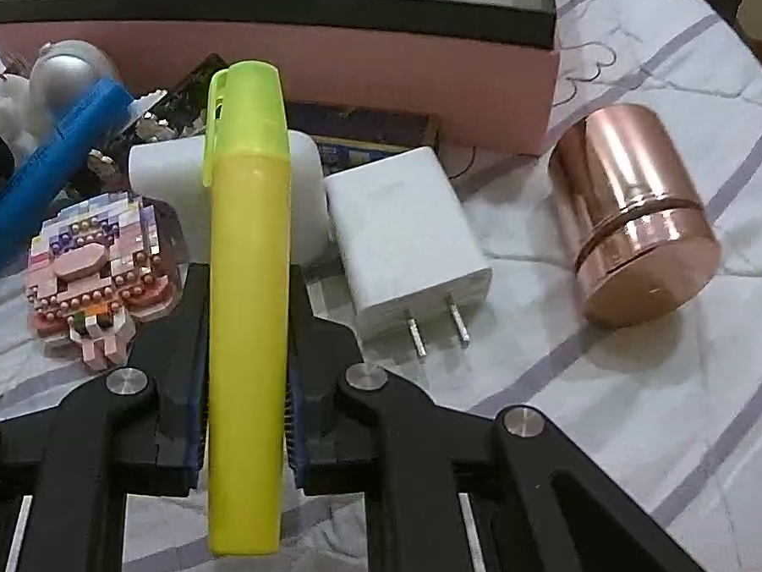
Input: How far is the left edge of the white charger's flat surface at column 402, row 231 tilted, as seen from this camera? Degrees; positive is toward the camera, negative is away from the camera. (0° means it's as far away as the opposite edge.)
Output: -2
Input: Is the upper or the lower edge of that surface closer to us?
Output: lower
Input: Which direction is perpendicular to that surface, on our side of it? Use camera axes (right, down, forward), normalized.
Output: x=-0.05, y=-0.47, z=-0.88
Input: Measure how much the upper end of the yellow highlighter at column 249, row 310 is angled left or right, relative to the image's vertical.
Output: 2 degrees right
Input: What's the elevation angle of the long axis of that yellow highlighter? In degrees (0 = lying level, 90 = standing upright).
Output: 22 degrees
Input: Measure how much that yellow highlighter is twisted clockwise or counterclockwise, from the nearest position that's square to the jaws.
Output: 3 degrees clockwise
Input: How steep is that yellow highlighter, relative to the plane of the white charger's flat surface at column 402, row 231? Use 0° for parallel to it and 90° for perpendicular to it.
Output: 21 degrees
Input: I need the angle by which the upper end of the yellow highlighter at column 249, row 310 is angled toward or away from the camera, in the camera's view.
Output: 6 degrees away
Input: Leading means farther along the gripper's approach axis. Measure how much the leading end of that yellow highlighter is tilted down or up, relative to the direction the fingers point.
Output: 53 degrees up
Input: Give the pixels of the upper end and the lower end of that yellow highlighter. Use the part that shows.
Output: column 257, row 61 and column 240, row 555
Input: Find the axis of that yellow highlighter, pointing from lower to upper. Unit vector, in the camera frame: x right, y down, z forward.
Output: x=-0.03, y=-0.99, z=0.13
